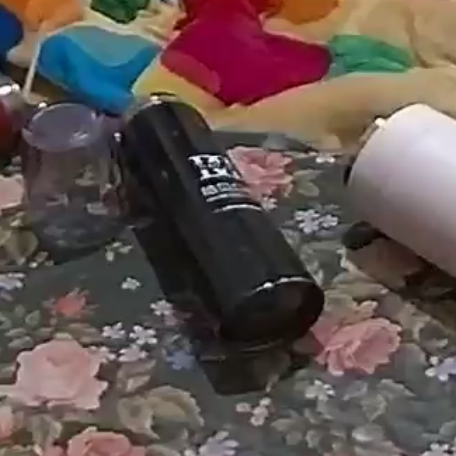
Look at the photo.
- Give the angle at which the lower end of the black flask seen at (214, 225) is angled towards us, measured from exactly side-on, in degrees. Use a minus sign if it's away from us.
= 43
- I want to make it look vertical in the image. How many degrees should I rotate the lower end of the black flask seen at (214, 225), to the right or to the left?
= Turn it 30° to the left
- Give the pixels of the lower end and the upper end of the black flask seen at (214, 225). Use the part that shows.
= (285, 344) and (146, 102)
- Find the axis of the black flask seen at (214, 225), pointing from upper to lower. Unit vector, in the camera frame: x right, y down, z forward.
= [0.36, 0.66, -0.66]
